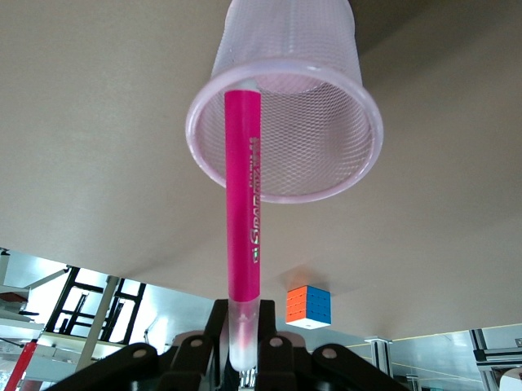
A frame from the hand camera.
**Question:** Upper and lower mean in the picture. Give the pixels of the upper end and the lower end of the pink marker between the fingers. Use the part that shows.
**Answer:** [243, 82] and [244, 370]

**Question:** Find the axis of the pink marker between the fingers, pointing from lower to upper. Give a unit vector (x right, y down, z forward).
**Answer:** (0.01, -0.97, -0.26)

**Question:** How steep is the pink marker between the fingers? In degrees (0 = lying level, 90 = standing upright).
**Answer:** 41 degrees

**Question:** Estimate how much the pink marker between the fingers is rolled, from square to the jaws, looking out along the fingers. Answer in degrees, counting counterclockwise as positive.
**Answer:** -2

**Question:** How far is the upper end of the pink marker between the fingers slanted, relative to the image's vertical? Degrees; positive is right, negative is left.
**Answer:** 0

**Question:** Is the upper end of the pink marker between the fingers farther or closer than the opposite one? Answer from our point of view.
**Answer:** closer

